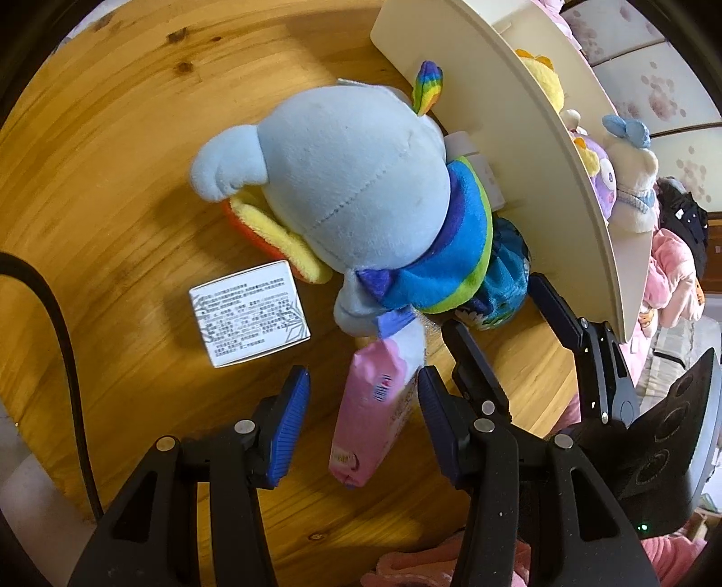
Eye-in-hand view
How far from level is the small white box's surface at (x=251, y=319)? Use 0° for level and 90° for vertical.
2°

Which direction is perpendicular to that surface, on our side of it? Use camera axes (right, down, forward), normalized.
x=0.36, y=0.01, z=-0.93

